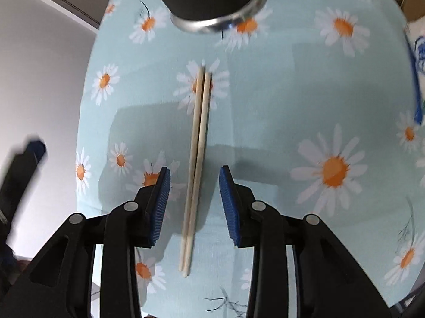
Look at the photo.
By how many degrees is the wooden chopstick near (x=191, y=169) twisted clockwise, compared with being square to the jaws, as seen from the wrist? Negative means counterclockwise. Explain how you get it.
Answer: Ends: upper (x=202, y=65); lower (x=180, y=270)
Axis, lower to upper (right, down, forward): (0.09, -1.00, 0.01)
Fingers: (-0.10, -0.42, 0.90)
Result: 6
